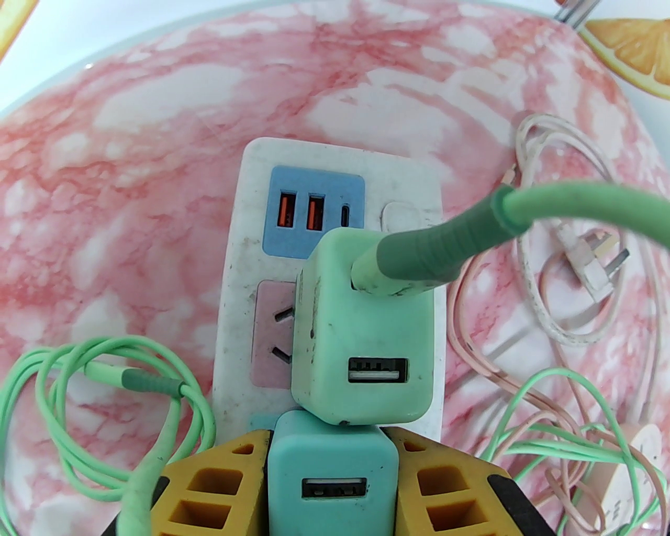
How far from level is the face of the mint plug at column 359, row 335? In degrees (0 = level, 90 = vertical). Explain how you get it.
Normal (right, down, forward): [0.19, -0.23, -0.95]
Up: [0.21, -0.25, -0.95]
Result: 1°
